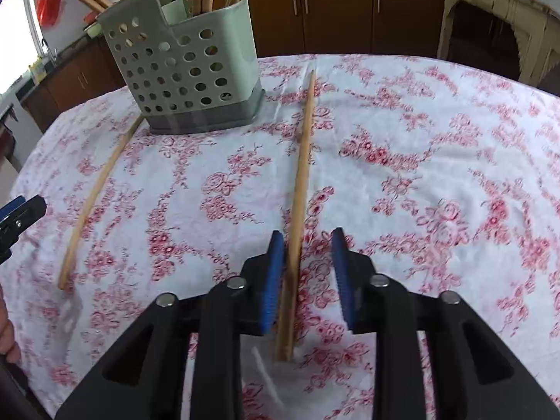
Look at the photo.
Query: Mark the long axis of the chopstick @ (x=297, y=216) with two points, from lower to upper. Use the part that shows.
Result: (x=283, y=360) and (x=313, y=69)
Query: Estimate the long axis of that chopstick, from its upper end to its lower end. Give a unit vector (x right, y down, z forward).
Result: x=-0.13, y=0.85, z=-0.50
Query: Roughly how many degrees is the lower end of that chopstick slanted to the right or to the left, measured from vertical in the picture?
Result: to the left by 6 degrees
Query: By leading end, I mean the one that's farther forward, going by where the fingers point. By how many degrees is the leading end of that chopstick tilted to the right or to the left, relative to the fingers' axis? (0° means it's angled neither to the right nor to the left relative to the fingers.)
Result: to the right by 5 degrees
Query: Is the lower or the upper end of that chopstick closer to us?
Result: the lower end
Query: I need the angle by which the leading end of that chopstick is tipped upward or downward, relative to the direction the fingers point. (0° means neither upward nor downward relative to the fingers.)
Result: upward by 36 degrees
